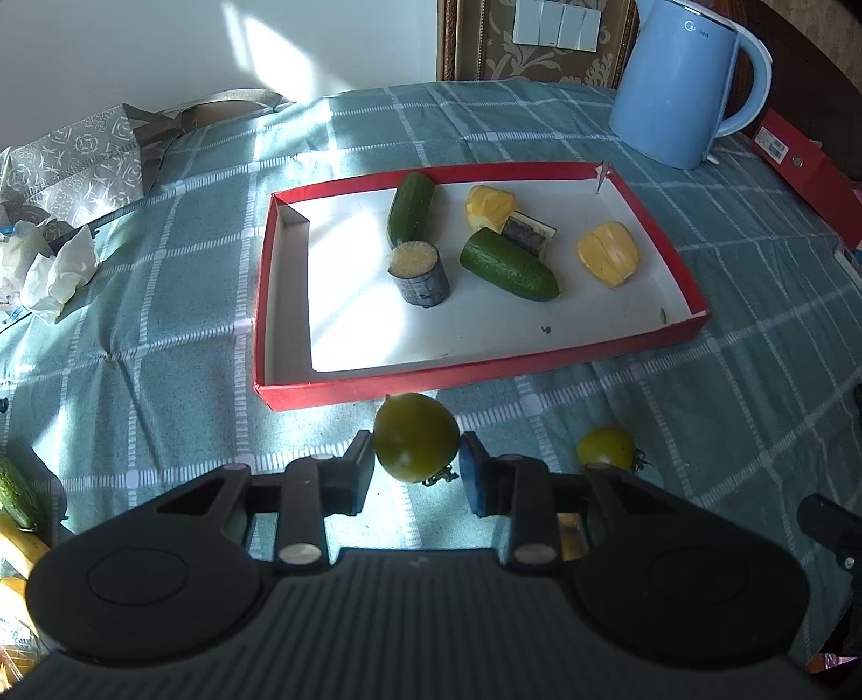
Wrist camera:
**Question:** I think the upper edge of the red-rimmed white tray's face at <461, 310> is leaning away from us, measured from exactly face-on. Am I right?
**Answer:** yes

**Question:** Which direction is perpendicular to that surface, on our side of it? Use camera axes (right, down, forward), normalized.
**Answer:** (0.03, -0.51, -0.86)

